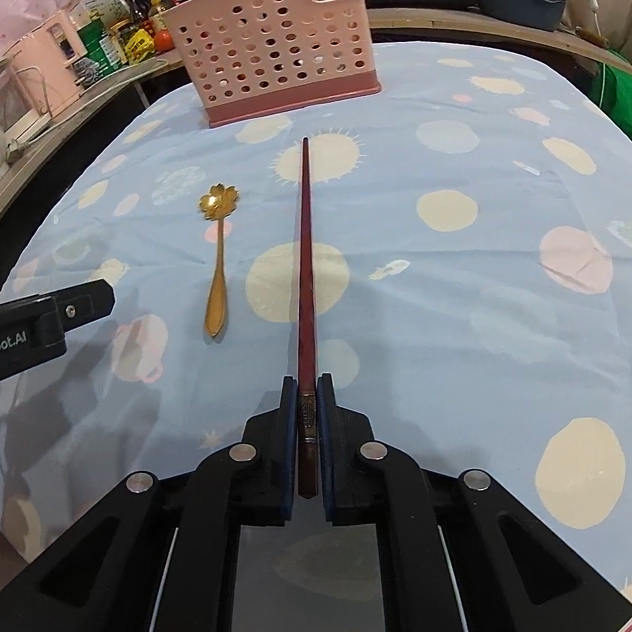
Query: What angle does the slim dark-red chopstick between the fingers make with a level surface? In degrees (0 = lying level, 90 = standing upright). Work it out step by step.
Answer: Ends: upper <305, 137>; lower <308, 499>
Axis, lower to upper (right, down, forward): x=-0.02, y=-0.81, z=0.58
Up: x=-0.20, y=-0.51, z=-0.84
Result: 4°
